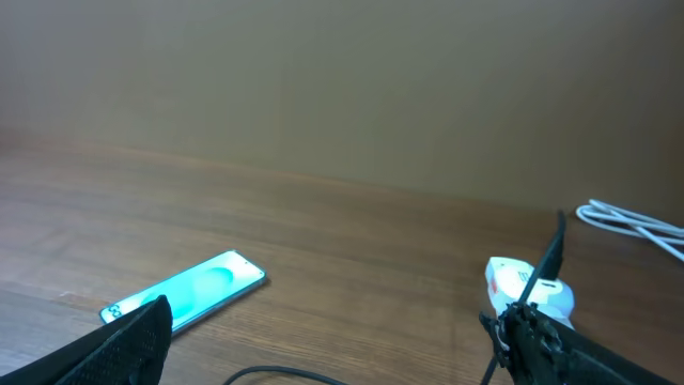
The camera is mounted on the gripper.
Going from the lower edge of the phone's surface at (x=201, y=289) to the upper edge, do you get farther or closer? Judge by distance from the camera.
Farther.
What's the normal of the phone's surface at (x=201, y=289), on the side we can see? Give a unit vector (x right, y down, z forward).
[0.08, -0.90, -0.44]
